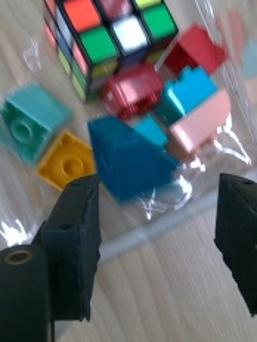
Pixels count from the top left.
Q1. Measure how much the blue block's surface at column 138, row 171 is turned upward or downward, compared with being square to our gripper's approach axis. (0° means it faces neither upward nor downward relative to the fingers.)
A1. 6° down

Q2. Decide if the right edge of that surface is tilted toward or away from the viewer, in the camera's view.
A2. Away

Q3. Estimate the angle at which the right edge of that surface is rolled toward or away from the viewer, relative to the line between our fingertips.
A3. 17° away

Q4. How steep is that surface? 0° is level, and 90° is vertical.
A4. 28°

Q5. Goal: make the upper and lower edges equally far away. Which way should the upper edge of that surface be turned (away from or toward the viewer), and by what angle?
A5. Turn it 23° away from the viewer

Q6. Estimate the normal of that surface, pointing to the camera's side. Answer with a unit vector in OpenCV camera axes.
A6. [0.29, 0.37, -0.88]

